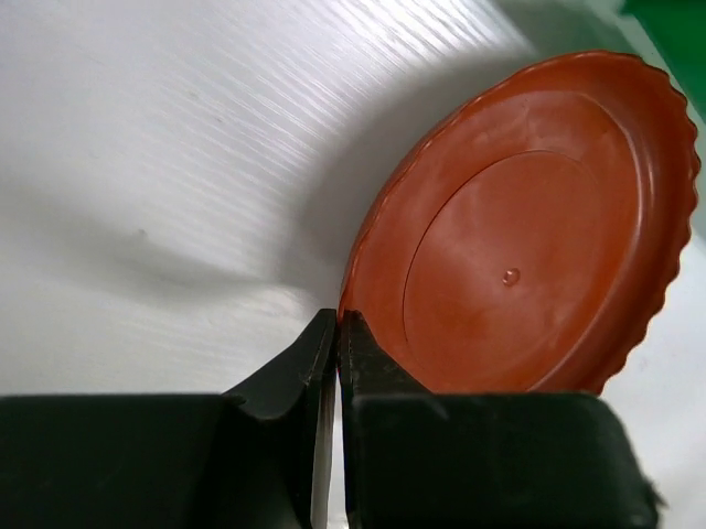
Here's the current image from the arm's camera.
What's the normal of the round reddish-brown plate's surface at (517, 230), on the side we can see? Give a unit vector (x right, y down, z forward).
[0.38, 0.38, -0.84]

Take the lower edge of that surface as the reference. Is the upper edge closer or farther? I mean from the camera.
Closer.

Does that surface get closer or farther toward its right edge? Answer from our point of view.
Farther.

